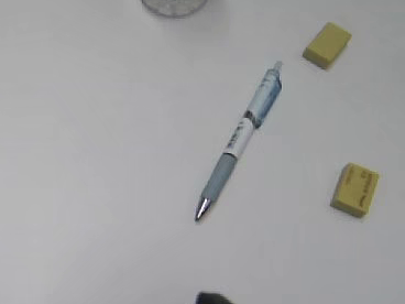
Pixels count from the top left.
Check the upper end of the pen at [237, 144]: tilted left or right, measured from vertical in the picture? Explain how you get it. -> Ends: upper [283, 63]; lower [195, 220]
Result: right
